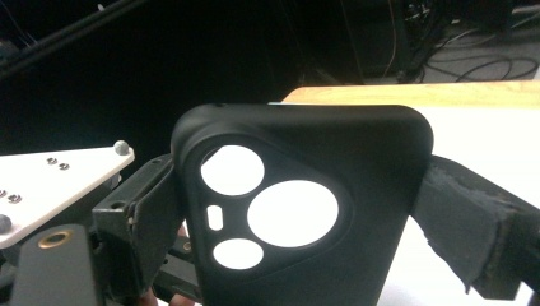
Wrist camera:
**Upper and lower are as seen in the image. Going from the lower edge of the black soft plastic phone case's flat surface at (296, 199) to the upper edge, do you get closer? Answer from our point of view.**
yep

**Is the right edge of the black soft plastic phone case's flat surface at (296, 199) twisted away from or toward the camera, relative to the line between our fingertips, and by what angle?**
away by 3 deg

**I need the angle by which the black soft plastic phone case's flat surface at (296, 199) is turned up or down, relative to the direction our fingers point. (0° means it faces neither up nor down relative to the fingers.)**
down by 5 deg

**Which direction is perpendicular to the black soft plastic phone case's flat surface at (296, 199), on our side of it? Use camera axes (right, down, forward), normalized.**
(0.06, 0.39, -0.92)

